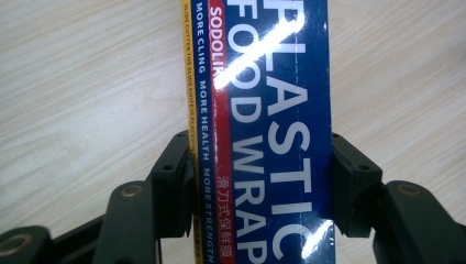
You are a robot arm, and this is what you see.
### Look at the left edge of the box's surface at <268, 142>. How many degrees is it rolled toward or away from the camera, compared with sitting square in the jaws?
Toward the camera by 10°

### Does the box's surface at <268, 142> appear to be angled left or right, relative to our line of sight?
Right

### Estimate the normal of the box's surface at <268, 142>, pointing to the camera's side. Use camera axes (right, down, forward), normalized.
(0.17, -0.02, -0.98)

